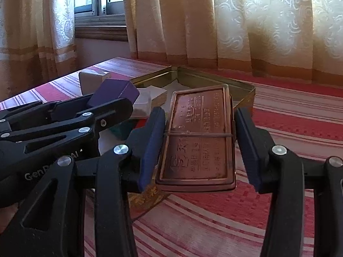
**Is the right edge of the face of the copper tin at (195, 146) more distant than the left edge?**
No.

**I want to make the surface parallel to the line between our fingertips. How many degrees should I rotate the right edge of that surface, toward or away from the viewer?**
Turn it away from the viewer by 10°.

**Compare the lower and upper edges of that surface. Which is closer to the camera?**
The lower edge.

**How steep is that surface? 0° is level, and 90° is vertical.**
20°.

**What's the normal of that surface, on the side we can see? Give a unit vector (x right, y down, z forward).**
x=-0.26, y=-0.59, z=-0.76

